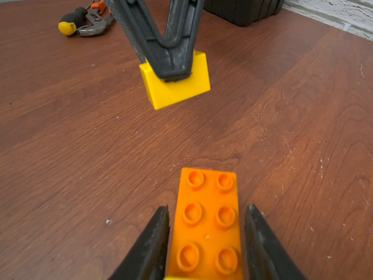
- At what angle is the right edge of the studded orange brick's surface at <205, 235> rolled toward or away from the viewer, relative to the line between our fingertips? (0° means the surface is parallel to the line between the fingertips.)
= away from the viewer by 5 degrees
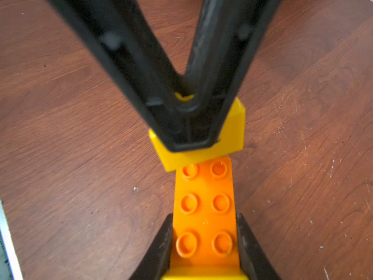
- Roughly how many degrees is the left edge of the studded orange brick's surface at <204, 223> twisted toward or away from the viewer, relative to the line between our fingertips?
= toward the viewer by 1 degree
